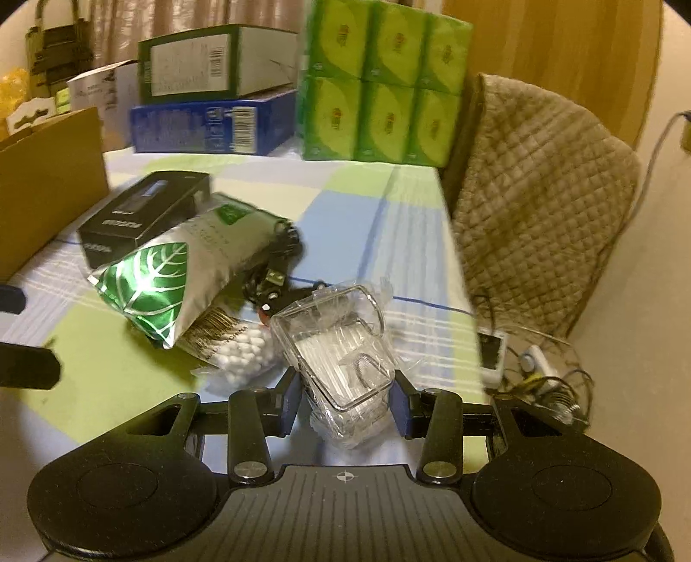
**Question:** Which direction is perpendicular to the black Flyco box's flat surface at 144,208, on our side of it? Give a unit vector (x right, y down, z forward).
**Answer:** x=0.14, y=-0.75, z=-0.65

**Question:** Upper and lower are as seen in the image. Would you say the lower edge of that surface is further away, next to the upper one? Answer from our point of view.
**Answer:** no

